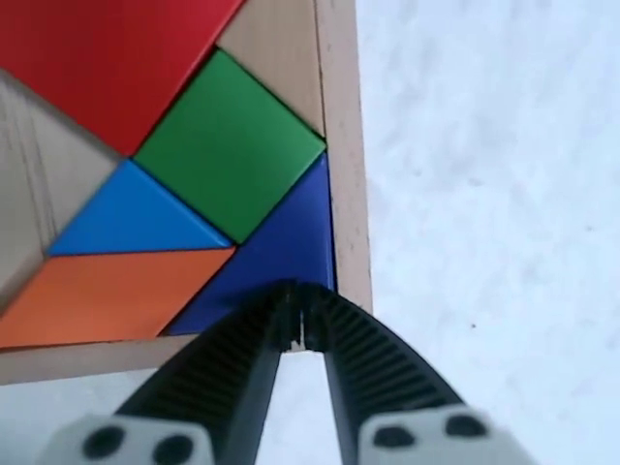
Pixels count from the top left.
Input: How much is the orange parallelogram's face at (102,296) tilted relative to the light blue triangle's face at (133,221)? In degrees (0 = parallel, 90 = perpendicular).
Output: 2°
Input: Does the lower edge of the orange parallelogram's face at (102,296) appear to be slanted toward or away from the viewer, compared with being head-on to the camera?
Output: away from the viewer
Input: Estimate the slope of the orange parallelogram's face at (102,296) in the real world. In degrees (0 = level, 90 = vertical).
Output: 7°
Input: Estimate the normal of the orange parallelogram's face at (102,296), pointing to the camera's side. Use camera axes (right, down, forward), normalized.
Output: x=0.09, y=0.32, z=-0.94
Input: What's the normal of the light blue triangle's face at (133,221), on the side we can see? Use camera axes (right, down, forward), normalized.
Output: x=0.06, y=0.31, z=-0.95
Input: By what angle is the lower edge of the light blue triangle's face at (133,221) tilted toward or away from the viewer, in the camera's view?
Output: away from the viewer by 17°
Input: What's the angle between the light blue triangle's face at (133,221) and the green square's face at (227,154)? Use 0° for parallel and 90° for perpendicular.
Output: 1°
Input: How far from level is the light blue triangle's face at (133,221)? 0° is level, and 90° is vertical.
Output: 5°
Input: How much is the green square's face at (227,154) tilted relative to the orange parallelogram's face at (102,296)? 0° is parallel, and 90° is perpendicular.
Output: 3°
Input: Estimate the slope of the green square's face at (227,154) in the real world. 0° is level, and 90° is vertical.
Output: 4°
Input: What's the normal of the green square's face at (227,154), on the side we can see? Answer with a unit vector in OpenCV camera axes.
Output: x=0.06, y=0.28, z=-0.96
